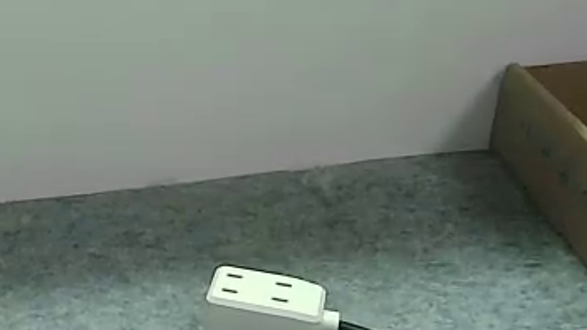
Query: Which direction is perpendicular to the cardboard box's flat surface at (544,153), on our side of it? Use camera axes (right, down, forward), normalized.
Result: x=-0.99, y=0.04, z=-0.14
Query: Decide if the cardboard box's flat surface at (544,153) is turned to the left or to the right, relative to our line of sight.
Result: left
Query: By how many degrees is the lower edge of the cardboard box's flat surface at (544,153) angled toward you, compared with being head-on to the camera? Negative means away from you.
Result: -3
